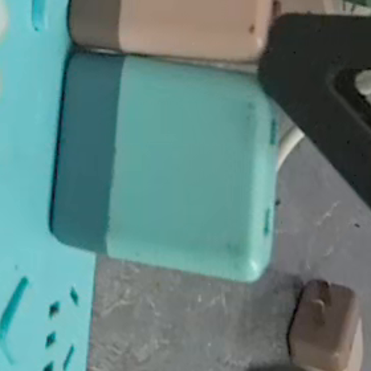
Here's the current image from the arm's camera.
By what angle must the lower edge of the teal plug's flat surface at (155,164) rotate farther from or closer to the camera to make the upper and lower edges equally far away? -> Turn it closer to the camera by 6 degrees.
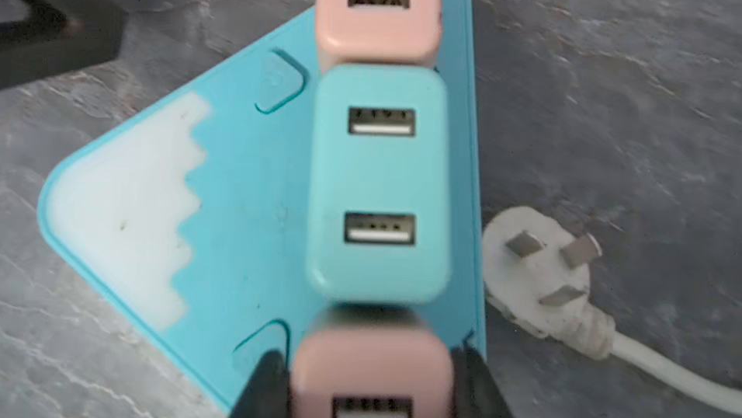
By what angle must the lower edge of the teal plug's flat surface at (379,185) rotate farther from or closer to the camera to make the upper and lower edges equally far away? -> Turn it farther from the camera by 7 degrees.
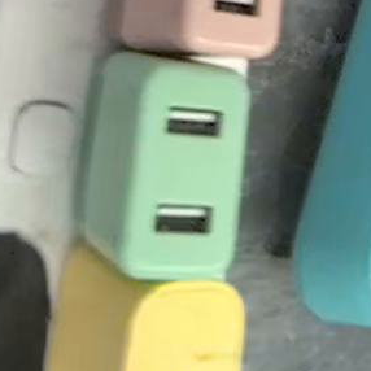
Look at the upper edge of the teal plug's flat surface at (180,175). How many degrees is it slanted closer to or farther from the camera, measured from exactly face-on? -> Closer by 6 degrees.
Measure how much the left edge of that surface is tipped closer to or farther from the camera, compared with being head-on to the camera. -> Closer by 22 degrees.
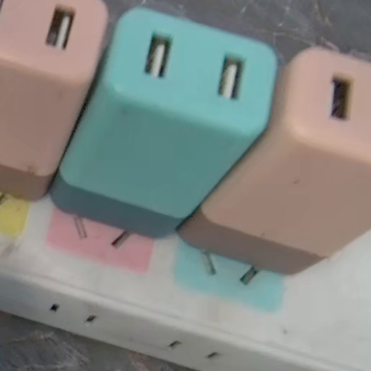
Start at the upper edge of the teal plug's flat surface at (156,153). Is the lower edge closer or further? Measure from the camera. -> Further.
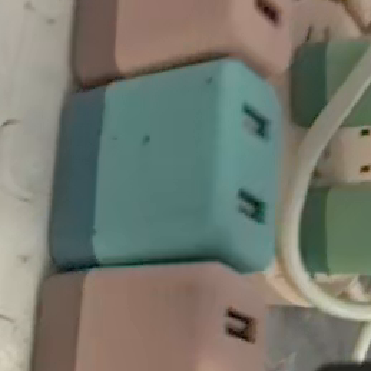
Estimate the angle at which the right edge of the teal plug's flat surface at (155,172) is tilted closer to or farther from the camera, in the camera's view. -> Closer by 31 degrees.
